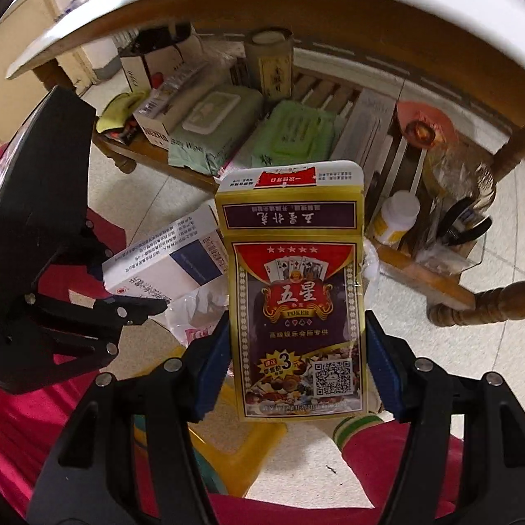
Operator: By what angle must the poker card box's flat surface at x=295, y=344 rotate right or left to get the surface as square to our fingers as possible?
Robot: Turn it 2 degrees right.
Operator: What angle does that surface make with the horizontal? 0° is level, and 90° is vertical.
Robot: 2 degrees.
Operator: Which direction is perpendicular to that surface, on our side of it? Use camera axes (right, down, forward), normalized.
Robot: x=-0.17, y=-0.21, z=-0.96
